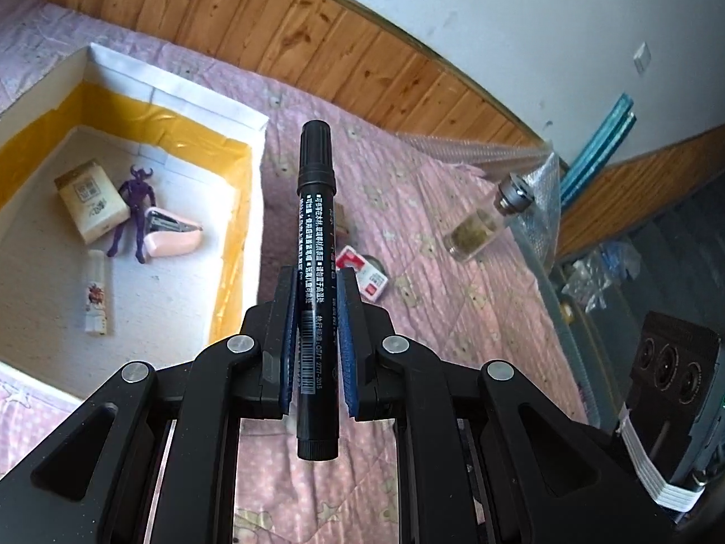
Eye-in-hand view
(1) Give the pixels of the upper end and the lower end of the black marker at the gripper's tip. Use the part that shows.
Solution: (315,120) and (318,460)
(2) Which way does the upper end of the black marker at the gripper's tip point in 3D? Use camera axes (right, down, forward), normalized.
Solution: [-0.06, -0.96, 0.27]
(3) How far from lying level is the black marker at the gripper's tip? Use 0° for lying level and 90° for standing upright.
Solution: 16°
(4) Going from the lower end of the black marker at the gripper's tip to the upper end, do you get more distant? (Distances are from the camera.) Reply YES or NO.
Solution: YES
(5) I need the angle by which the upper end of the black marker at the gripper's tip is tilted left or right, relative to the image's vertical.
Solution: 0°
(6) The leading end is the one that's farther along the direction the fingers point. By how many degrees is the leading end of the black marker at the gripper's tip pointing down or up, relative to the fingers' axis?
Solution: up by 45°
